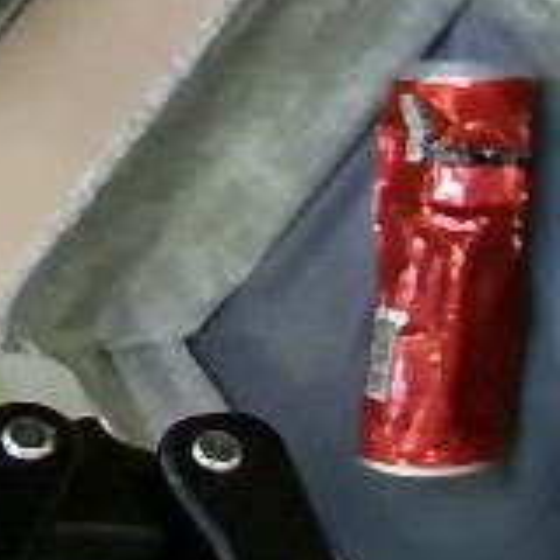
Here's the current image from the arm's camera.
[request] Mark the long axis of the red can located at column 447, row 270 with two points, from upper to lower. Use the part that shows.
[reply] column 455, row 64 and column 423, row 475
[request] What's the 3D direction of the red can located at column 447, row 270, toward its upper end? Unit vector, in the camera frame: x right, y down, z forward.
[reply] (0.07, -1.00, 0.02)
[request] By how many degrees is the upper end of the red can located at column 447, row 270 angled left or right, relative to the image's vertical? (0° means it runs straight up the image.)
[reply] 5 deg right
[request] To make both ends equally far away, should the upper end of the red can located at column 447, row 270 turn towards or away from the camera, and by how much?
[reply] turn it 2 deg towards the camera
